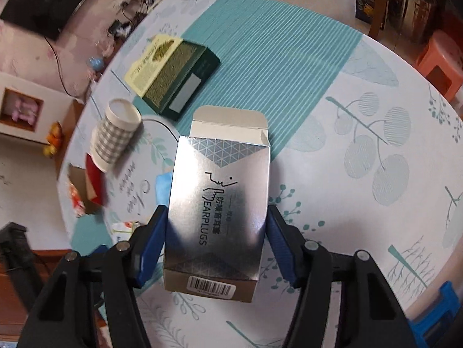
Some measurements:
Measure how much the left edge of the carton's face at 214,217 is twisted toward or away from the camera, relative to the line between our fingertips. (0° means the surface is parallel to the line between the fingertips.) Away by 3 degrees.
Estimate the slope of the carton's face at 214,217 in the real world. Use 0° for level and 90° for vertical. 26 degrees.
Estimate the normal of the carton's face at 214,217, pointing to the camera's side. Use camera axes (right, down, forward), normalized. [0.03, -0.16, -0.99]
